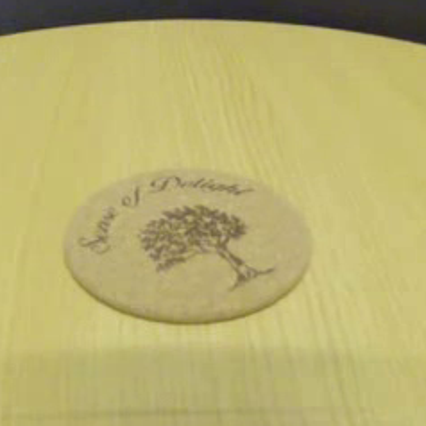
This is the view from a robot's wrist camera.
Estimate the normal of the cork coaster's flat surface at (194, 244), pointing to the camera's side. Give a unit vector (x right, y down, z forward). (0.03, -0.72, -0.69)
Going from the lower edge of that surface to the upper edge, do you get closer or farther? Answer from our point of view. Farther
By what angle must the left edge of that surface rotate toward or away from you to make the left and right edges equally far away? 0 deg
